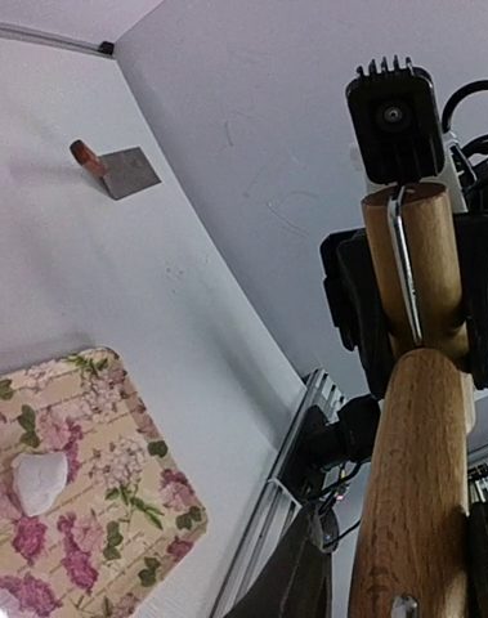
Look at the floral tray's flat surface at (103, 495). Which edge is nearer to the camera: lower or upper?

Lower

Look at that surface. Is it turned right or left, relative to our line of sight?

Right

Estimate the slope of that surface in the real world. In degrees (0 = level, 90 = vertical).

1°

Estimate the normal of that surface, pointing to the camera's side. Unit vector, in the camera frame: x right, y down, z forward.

(0.76, -0.46, -0.47)

